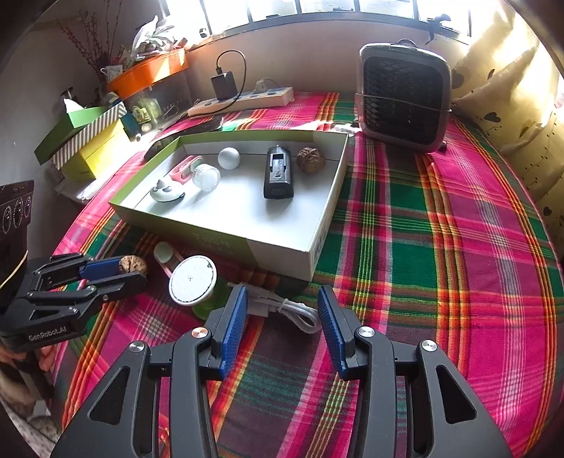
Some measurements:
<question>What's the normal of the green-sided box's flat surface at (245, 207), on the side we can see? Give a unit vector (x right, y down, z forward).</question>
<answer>[-0.16, -0.63, -0.76]</answer>
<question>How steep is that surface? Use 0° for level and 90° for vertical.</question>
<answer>1°.</answer>
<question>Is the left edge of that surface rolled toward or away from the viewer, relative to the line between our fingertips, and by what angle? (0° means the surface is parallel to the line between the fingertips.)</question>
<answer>10° away.</answer>
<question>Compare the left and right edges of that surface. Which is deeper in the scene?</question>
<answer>Left.</answer>
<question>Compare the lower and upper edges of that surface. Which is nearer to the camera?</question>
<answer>Lower.</answer>
